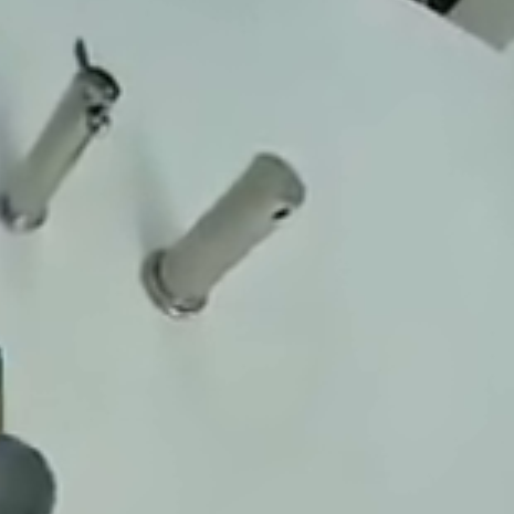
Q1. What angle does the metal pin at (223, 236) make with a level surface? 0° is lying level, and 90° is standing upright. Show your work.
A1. Ends: right (291, 169); left (153, 302)
Axis, left to right (right, down, forward): x=0.62, y=-0.53, z=-0.58
Up: x=0.61, y=-0.53, z=-0.59
Result: 89 degrees.

